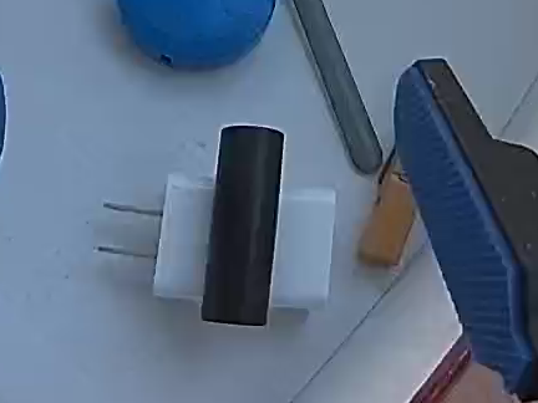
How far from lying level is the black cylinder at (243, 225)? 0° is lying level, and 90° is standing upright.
7 deg

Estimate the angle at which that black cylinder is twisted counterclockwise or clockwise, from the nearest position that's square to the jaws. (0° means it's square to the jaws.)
clockwise by 7 deg

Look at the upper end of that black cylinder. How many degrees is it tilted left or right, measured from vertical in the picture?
right by 6 deg

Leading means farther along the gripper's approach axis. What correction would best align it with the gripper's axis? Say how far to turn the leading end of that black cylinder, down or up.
turn it down by 50 deg

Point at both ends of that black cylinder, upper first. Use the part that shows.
(252, 125) and (233, 324)

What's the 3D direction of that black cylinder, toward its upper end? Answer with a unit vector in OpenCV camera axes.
[0.08, -1.00, 0.02]

